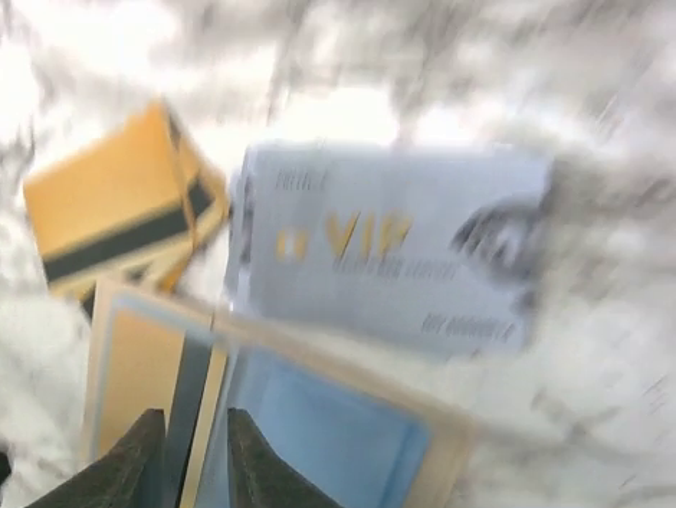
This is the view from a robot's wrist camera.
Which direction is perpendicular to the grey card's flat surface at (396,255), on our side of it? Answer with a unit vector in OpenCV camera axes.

x=-0.35, y=0.06, z=-0.94

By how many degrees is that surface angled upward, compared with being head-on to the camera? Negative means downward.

-4

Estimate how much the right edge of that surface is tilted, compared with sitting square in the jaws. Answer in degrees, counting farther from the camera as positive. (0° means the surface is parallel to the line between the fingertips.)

-32

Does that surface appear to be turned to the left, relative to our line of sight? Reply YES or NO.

YES

